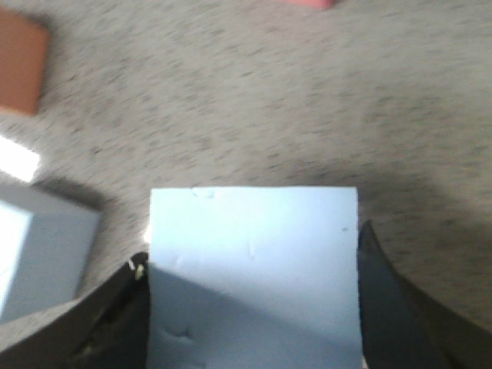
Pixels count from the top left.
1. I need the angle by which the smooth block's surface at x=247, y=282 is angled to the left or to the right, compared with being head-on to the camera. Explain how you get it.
Normal (right, down, forward): (-0.08, -0.13, -0.99)
Result: 4° to the left
